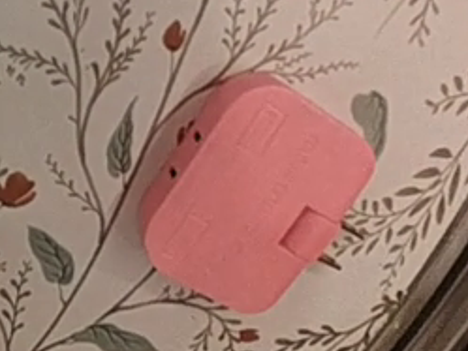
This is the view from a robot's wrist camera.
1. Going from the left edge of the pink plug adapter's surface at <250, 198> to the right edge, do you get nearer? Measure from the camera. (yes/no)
No
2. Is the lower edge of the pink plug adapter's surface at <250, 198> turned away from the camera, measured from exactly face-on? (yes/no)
Yes
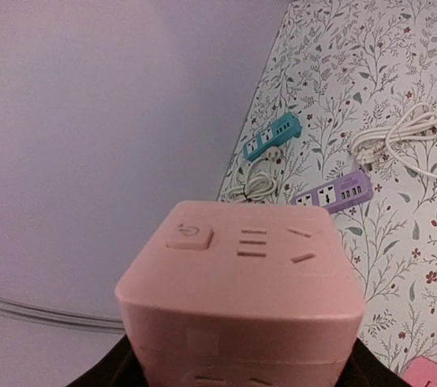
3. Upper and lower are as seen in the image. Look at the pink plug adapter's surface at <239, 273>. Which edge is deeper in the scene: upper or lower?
The upper edge
